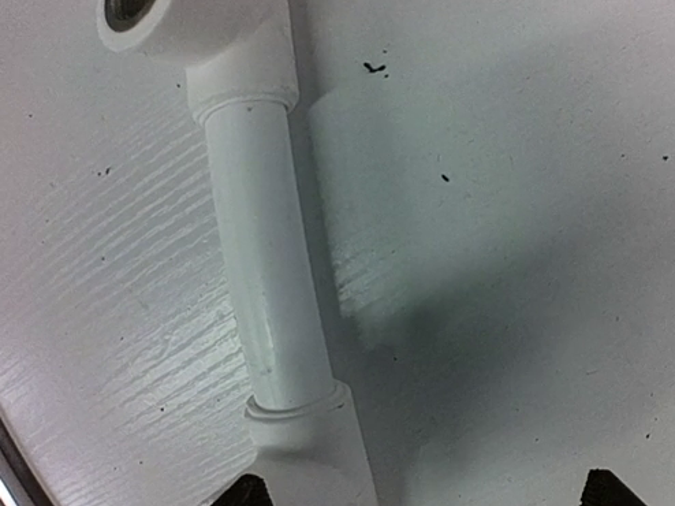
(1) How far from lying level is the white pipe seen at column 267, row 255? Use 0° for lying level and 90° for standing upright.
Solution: 1°
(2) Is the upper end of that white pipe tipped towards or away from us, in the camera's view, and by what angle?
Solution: 0°
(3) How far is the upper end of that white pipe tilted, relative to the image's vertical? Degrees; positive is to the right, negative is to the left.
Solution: -10
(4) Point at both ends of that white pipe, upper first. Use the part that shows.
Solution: column 246, row 101 and column 300, row 406
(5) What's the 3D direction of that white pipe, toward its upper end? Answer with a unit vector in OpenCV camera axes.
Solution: x=-0.18, y=-0.98, z=-0.02
